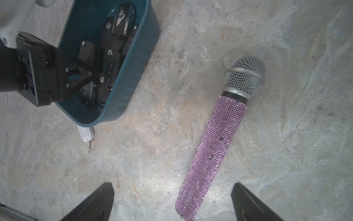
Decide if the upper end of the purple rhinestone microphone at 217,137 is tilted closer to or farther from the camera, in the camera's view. Closer
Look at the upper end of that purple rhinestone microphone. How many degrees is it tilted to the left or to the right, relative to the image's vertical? 24 deg right
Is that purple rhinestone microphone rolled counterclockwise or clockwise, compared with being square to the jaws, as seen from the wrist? CW
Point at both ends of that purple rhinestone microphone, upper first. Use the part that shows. 253,56 and 181,217
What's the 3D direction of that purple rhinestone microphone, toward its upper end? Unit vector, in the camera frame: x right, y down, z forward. [0.37, -0.92, -0.13]
